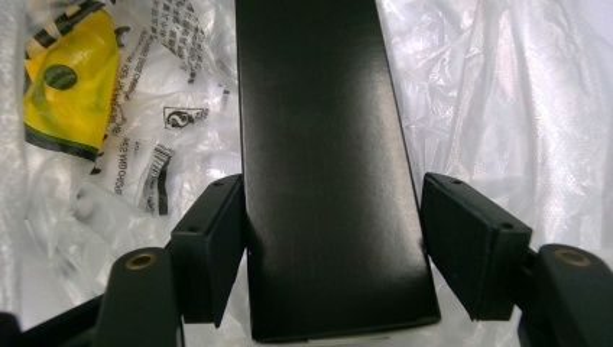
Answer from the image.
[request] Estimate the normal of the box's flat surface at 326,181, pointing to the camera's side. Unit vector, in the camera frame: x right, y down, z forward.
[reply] (-0.02, -0.26, -0.97)
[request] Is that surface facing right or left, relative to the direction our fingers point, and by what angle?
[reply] 2 degrees left.
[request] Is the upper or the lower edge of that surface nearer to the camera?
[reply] The lower edge.
